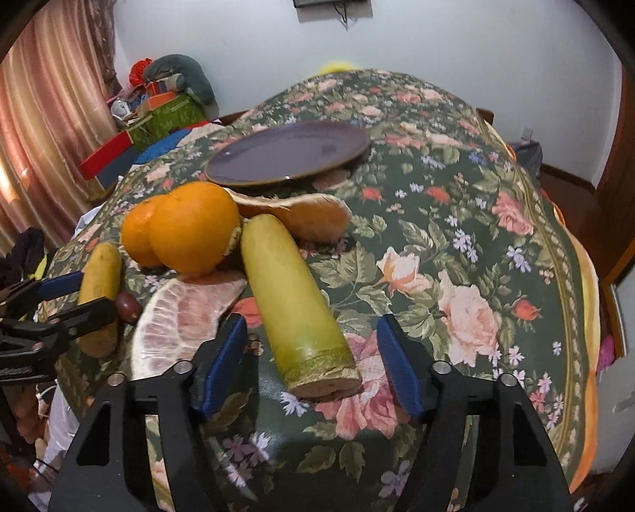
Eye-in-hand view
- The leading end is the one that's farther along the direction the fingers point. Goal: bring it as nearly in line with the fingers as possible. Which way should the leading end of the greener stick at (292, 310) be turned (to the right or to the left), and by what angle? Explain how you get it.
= Ends: upper (256, 216); lower (333, 402)
Axis, lower to upper (right, down, forward): [-0.38, -0.65, 0.66]
Fingers: [-0.03, -0.24, 0.97]
Result: Turn it 24° right.
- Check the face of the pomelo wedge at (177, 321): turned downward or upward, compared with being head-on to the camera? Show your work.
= Normal (right, down, forward): [0.33, -0.73, -0.61]
Result: Up.
